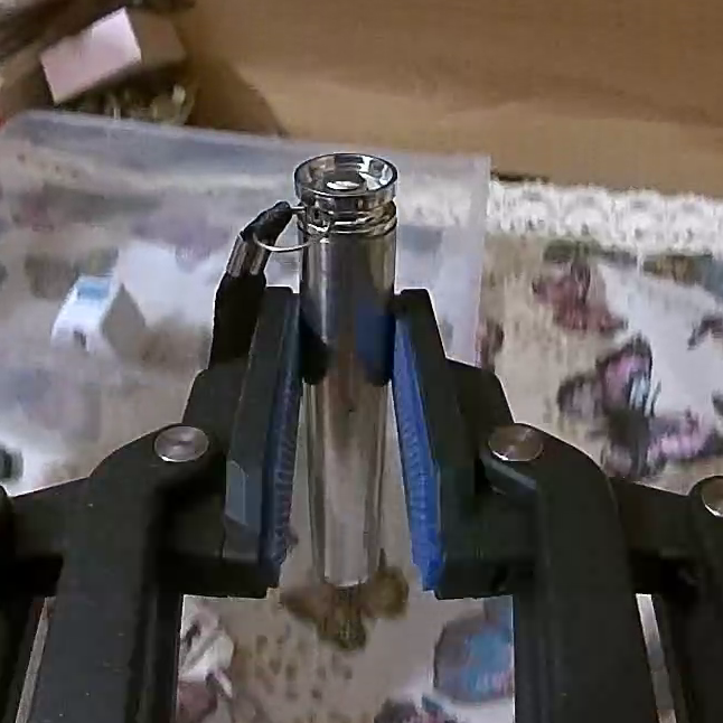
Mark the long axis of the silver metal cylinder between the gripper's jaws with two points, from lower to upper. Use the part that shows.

(x=346, y=587) and (x=350, y=152)

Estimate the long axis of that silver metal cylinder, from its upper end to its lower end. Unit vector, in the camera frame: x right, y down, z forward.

[-0.01, 0.90, 0.45]

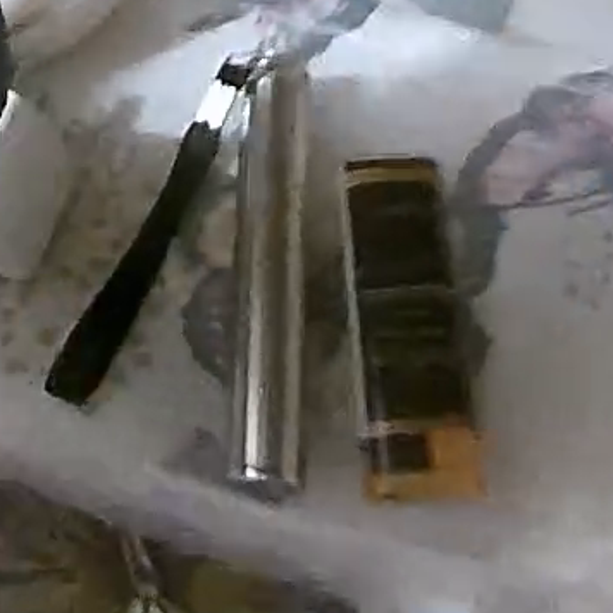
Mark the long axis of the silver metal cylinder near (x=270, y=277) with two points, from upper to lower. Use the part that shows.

(x=279, y=56) and (x=264, y=495)

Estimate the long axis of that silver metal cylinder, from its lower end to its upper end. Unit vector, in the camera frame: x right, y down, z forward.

[0.02, -0.95, 0.31]

